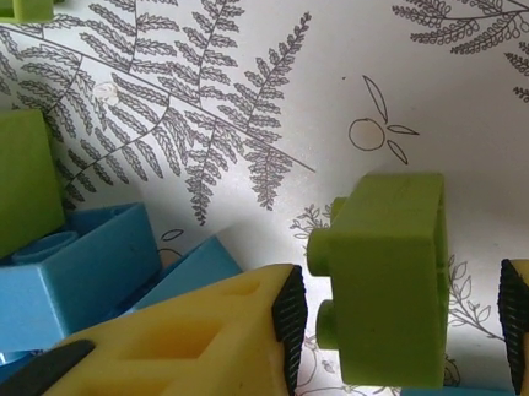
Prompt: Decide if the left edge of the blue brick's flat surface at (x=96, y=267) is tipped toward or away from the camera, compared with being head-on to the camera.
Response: toward

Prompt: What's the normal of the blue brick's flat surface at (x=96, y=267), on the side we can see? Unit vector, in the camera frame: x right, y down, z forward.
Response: (0.88, -0.13, -0.47)

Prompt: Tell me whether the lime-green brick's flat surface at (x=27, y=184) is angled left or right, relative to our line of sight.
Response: right

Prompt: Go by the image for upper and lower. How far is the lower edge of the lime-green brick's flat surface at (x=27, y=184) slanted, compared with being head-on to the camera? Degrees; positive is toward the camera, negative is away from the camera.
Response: 0

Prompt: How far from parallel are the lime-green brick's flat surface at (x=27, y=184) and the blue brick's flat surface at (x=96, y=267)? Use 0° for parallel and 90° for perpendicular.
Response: 7°

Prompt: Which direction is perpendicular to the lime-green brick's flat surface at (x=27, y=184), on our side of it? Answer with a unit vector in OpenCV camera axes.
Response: (0.89, -0.01, -0.46)

